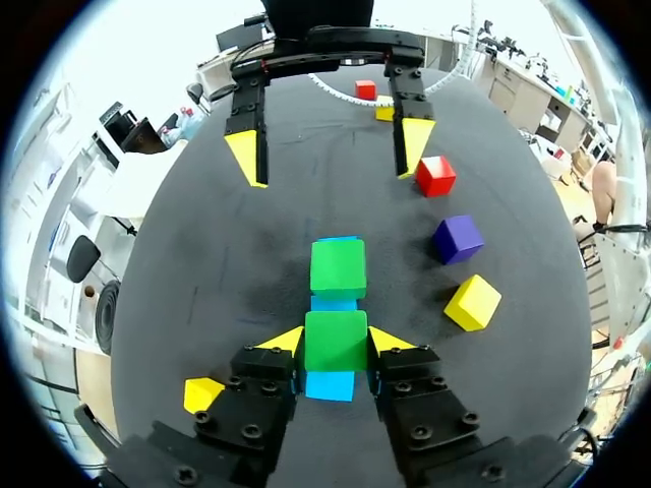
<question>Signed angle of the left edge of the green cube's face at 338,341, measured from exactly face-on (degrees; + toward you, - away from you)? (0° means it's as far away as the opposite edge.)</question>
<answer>-4</answer>
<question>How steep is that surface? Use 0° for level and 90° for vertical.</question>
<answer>2°.</answer>
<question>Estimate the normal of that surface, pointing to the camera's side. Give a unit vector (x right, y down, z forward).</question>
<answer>(-0.13, -0.47, -0.87)</answer>
